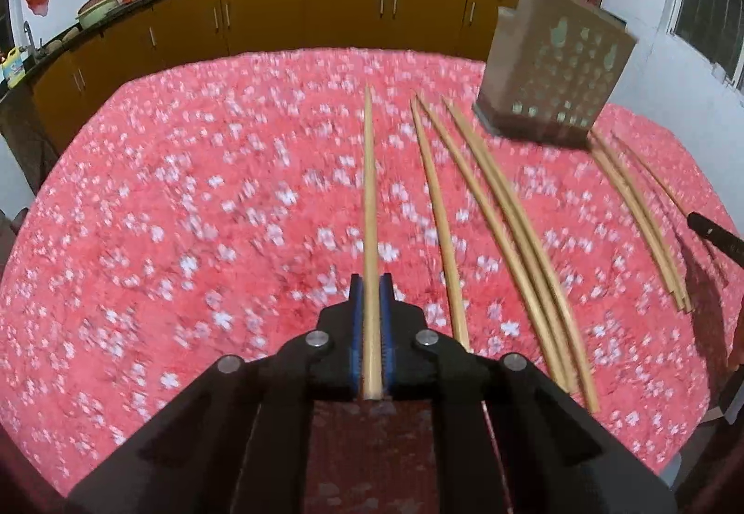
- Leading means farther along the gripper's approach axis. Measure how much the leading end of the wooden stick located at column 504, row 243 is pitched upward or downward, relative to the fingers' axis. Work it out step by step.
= Ends: upper column 423, row 103; lower column 562, row 391
Axis, lower to upper (right, down, forward): x=-0.20, y=-0.86, z=0.48
Fingers: x=-0.01, y=-0.41, z=0.91
Result: 37° up.
